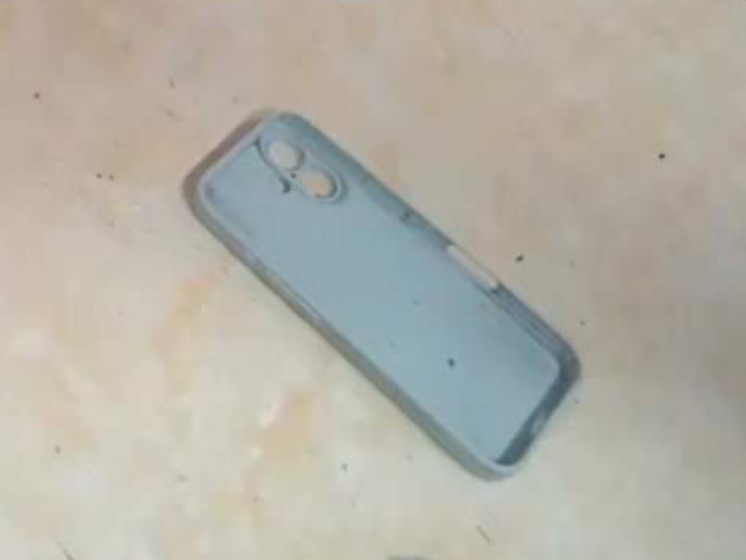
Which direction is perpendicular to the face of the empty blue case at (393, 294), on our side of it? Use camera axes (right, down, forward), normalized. x=0.44, y=-0.49, z=-0.75
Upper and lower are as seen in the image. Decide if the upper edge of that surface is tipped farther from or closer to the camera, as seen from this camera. Farther from the camera.
